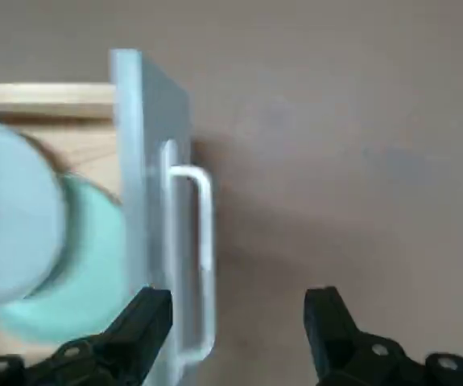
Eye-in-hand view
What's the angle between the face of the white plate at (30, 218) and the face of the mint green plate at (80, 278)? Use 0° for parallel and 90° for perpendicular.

4 deg

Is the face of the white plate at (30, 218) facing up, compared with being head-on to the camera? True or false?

false

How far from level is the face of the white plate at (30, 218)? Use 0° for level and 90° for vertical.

5 deg

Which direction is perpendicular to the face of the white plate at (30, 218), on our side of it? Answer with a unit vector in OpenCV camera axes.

[-0.01, 0.09, -1.00]

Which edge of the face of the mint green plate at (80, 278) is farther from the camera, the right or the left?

left

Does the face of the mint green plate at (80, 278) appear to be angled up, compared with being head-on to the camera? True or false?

false

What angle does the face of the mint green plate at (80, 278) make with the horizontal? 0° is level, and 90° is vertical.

1 deg

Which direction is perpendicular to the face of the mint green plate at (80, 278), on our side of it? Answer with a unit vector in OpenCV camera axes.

[-0.08, 0.11, -0.99]

